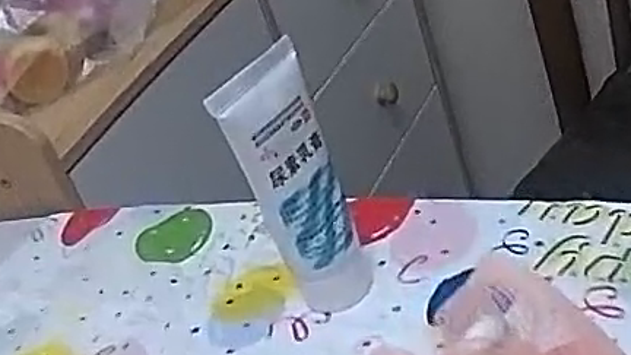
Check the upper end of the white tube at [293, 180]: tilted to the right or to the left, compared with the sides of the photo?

Left.

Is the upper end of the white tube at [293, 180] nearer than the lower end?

Yep.

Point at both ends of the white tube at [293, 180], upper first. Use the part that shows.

[240, 55] and [347, 307]

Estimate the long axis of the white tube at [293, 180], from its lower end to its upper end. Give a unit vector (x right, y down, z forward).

(-0.35, -0.85, -0.39)

